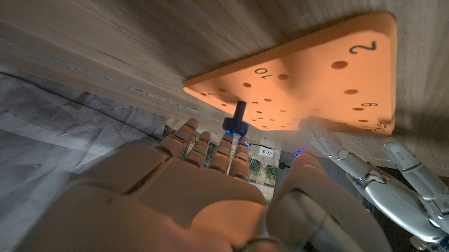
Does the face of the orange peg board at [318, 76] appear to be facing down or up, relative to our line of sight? down
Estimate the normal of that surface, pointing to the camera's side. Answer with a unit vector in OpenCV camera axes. (-0.20, 0.97, -0.17)
